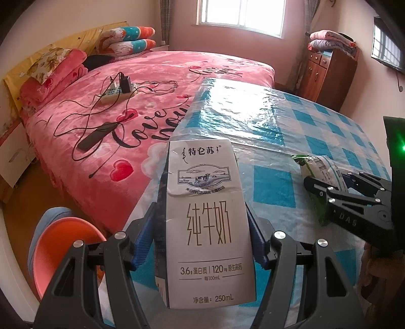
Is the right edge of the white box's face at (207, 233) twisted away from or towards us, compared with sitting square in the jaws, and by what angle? 2° towards
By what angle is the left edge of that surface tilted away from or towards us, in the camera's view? 2° towards
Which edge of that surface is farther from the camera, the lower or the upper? upper
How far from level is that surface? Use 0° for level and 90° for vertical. 6°
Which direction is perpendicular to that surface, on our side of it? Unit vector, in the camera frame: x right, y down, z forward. x=0.00, y=-0.59, z=-0.81
